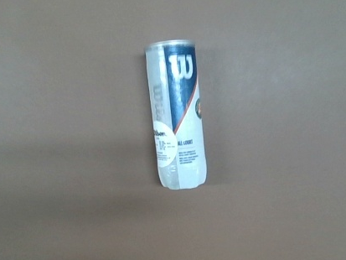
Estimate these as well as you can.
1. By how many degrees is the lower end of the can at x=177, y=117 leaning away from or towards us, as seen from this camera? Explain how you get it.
Ends: lower x=184, y=188; upper x=169, y=40
Axis, upper to lower (right, down, forward): x=0.10, y=0.99, z=0.11
Result: away by 5°
